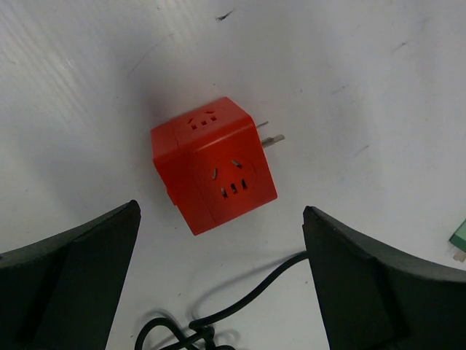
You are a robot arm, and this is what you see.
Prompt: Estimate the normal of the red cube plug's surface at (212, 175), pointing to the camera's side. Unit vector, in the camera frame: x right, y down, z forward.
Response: [0.25, 0.45, -0.86]

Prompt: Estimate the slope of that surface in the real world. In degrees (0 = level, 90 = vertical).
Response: 2°

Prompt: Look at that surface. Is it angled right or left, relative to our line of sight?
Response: Right

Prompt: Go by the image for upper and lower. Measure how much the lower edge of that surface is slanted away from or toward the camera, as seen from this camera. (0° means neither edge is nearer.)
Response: Away from the camera by 27°

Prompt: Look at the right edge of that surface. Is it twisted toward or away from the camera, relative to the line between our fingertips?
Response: Away from the camera

